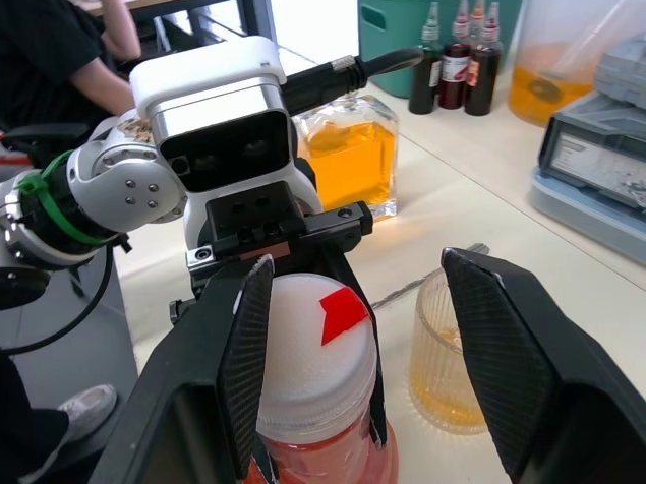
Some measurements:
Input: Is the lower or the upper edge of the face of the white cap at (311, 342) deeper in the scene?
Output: Upper.
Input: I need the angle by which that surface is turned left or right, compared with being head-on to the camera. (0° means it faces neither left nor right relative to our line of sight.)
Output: 4° left.
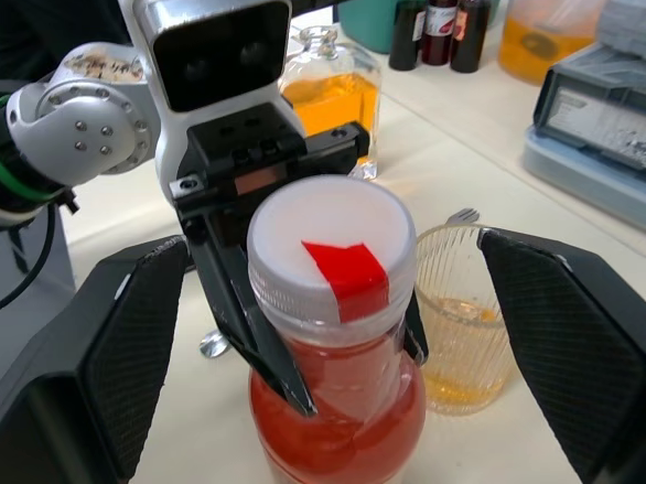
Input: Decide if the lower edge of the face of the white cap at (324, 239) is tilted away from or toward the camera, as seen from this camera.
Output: Toward.
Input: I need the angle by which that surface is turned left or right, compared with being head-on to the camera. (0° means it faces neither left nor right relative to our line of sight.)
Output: 1° left.
